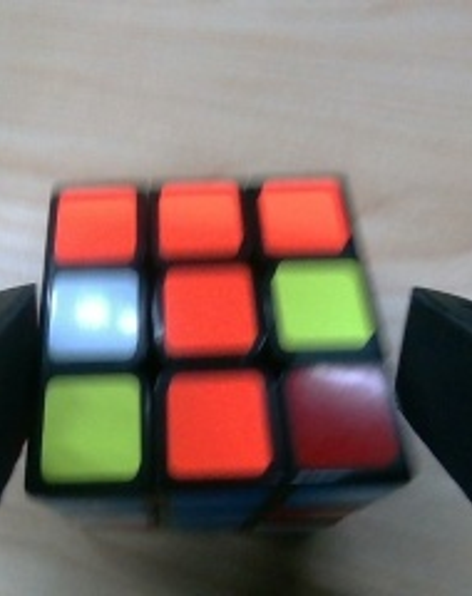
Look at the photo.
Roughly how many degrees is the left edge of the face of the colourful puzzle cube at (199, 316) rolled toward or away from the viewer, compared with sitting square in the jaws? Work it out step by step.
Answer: Normal (right, down, forward): x=0.04, y=-0.50, z=-0.87
Line between the fingertips: x=0.99, y=0.01, z=0.14
Result: away by 5°
